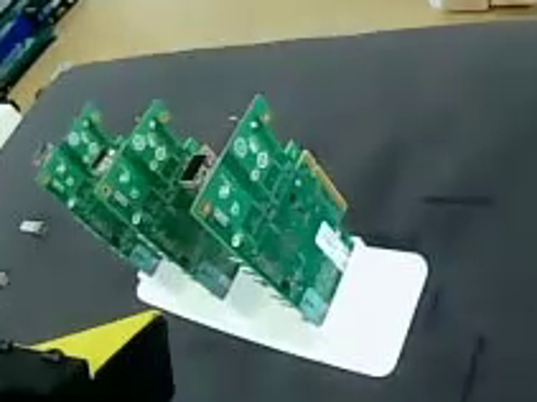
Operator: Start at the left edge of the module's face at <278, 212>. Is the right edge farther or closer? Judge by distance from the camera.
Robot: Farther
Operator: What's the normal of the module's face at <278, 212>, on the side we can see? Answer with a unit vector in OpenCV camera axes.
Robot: [0.75, 0.07, -0.66]
